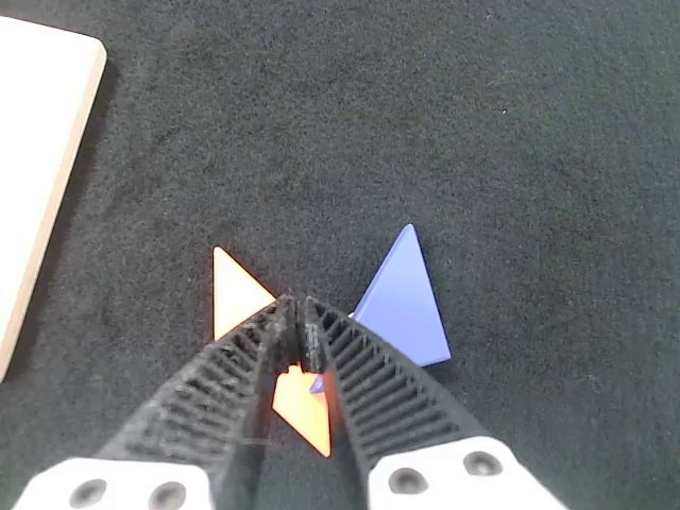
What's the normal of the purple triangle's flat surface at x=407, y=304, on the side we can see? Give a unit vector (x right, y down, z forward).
[0.17, -0.23, -0.96]
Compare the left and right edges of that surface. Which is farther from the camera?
right
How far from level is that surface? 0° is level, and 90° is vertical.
1°
